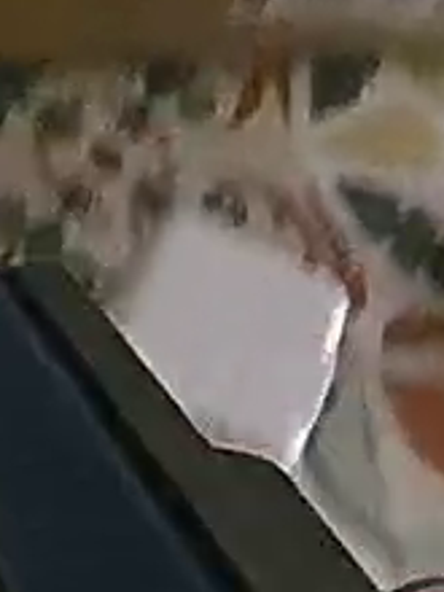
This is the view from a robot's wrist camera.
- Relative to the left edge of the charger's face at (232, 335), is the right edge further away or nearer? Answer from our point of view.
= further away
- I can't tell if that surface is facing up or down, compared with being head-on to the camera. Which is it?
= up
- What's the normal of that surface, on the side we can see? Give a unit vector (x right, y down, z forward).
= [0.37, -0.51, -0.78]
